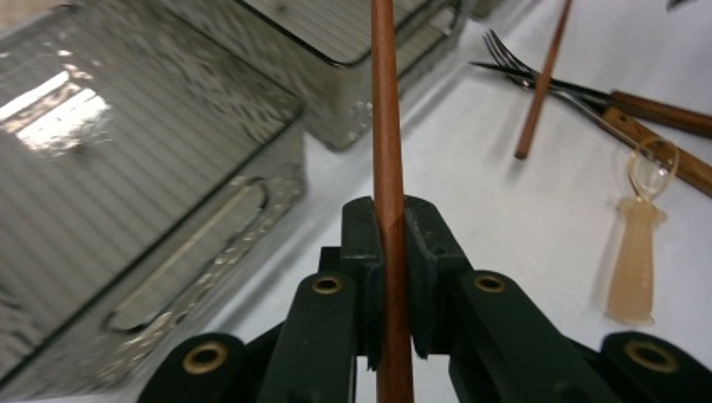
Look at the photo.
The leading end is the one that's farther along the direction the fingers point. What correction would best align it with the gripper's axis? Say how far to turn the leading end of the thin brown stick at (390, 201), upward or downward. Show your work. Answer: Ends: upper (380, 0); lower (400, 402)
Axis, lower to upper (right, down, forward): [-0.01, -0.92, 0.39]
Fingers: [0.00, -0.30, 0.95]
Result: Turn it 50 degrees downward
